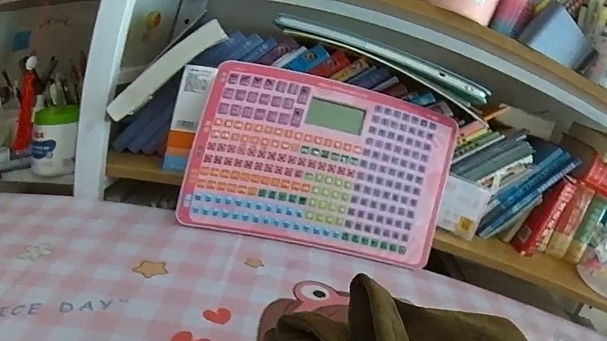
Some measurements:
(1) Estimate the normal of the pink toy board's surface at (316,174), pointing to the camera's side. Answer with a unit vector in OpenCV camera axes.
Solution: (0.12, -0.18, -0.98)
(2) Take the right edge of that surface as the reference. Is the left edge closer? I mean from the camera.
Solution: yes
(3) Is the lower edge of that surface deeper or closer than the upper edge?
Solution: closer
